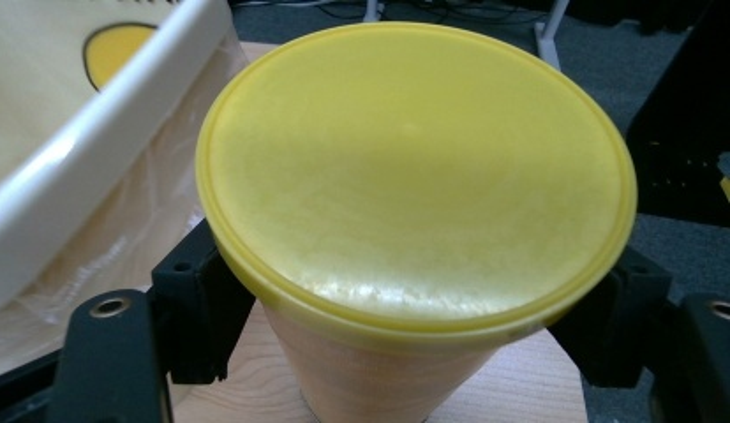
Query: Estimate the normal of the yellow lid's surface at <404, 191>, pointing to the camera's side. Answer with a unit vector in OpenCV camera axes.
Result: [0.04, -0.57, -0.82]
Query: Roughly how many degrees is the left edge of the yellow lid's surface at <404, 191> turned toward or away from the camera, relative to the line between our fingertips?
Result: toward the camera by 1°
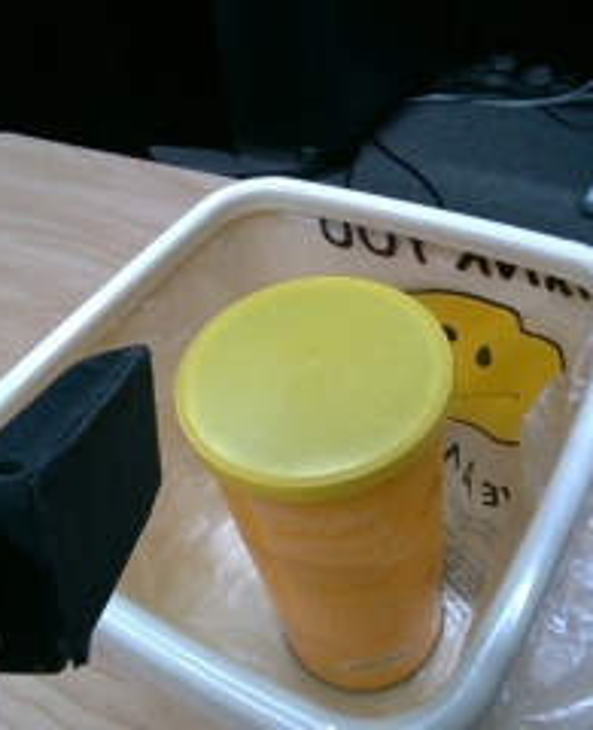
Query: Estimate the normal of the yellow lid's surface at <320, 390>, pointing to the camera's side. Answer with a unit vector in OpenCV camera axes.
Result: [-0.15, -0.66, -0.74]
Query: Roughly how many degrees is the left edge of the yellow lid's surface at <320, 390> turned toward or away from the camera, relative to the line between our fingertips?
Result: away from the camera by 6°
